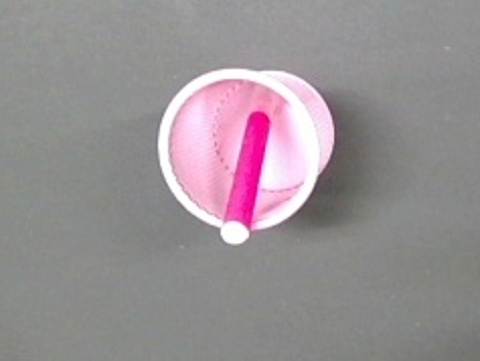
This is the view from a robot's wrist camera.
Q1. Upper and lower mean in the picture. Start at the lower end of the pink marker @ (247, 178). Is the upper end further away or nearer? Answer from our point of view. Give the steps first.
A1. Ends: upper (260, 111); lower (233, 245)
Axis, lower to upper (right, down, forward): x=0.15, y=-0.71, z=0.69
Result: further away

